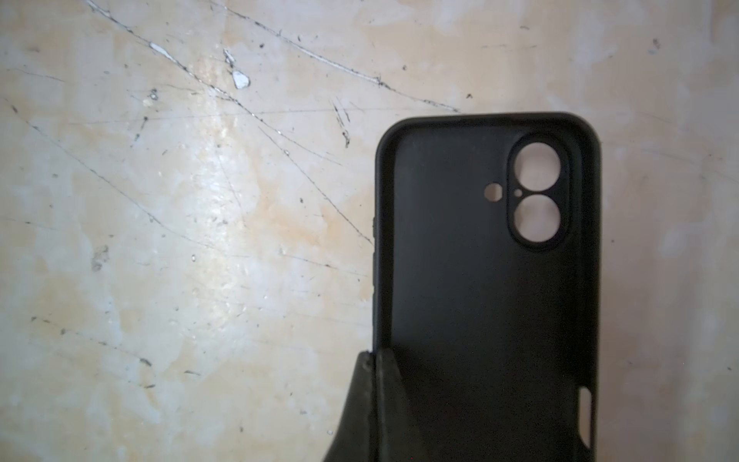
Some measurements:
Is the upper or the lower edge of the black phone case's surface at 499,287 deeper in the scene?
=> lower
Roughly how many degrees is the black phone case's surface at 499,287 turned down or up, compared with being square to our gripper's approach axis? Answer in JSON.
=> {"direction": "up", "degrees": 22}
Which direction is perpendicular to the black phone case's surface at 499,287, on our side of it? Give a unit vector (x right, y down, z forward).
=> [0.00, 0.10, -1.00]
